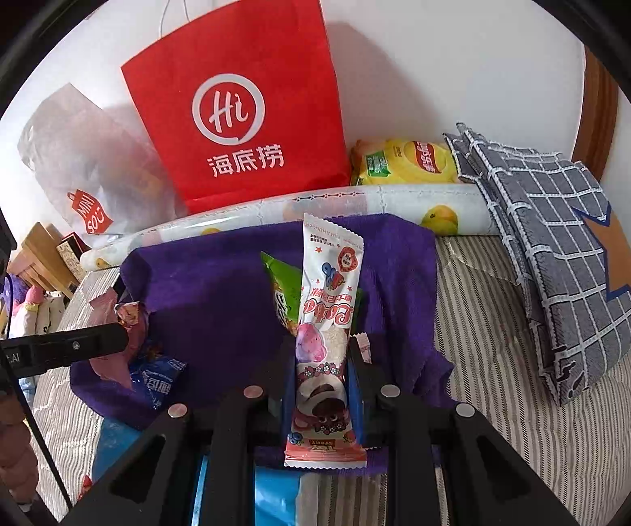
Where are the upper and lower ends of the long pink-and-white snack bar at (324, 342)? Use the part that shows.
(333, 215) and (315, 468)
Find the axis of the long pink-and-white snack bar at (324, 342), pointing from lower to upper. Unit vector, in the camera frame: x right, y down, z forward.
(0.08, -0.93, 0.35)
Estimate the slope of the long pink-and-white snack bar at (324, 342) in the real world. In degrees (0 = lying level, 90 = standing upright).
23°
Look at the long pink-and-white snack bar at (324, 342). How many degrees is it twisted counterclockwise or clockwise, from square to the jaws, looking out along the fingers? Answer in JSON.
{"direction": "CW", "degrees": 5}
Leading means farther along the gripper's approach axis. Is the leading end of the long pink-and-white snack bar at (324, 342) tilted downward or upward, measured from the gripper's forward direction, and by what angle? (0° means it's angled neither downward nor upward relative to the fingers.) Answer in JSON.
{"direction": "up", "degrees": 59}
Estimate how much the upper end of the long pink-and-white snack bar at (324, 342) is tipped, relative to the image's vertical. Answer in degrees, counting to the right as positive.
4
